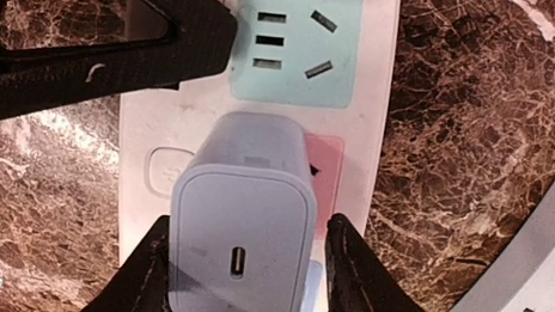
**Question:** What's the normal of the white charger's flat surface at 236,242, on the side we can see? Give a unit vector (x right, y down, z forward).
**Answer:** x=-0.01, y=0.34, z=-0.94

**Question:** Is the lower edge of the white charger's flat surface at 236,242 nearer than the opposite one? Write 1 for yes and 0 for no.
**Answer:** 0

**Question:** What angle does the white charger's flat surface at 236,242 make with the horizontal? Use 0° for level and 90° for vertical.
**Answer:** 1°

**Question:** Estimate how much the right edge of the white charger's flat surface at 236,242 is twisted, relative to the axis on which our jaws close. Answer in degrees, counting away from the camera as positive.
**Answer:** -4

